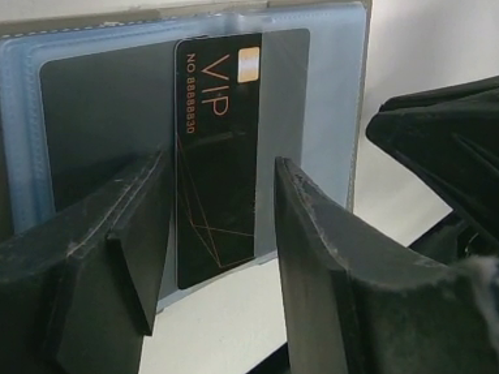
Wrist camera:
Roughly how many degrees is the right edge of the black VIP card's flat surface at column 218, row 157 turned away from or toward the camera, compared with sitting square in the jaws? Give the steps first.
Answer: Normal (right, down, forward): [0.67, 0.36, -0.65]
Line between the fingertips: [1.00, 0.01, 0.02]
Result: away from the camera by 42°
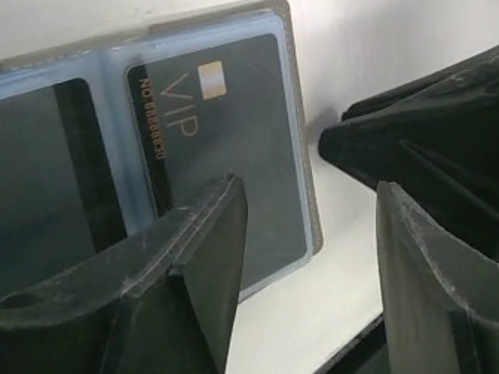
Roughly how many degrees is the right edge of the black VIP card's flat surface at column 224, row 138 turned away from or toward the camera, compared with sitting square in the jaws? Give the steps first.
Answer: Normal (right, down, forward): [0.62, 0.20, -0.76]
Line between the fingertips: [0.99, 0.01, -0.14]
Result: away from the camera by 46°
